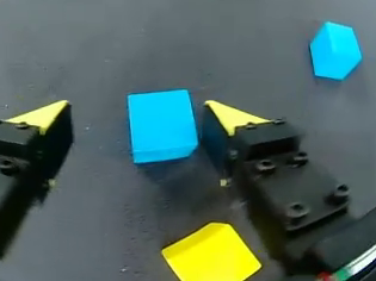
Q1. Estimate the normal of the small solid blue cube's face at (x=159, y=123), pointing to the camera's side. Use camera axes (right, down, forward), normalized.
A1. (0.15, -0.26, -0.95)

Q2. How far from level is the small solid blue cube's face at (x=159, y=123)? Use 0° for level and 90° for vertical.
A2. 1 degree

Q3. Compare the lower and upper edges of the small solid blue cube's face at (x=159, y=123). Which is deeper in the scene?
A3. upper

